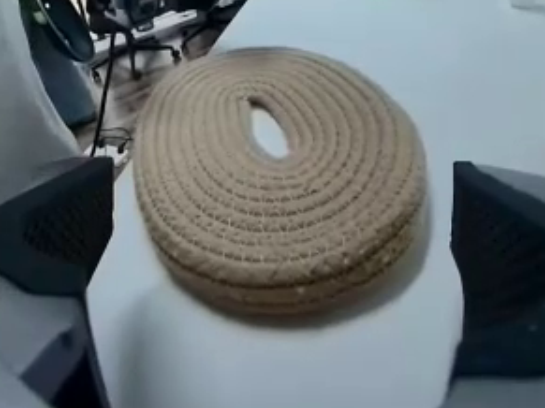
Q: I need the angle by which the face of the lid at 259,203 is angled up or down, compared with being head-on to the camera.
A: 36 degrees up
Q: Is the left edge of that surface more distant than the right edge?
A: yes
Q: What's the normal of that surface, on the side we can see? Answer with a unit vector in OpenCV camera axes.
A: x=-0.13, y=-0.57, z=-0.81
